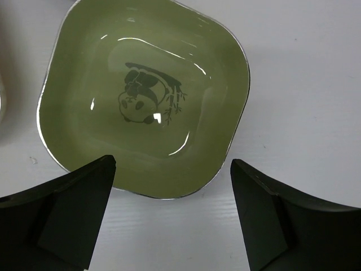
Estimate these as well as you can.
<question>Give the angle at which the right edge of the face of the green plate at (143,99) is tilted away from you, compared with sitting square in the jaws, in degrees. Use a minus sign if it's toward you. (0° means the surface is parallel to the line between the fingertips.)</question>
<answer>12</answer>
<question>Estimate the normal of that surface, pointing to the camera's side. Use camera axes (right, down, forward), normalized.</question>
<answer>[0.20, 0.15, -0.97]</answer>
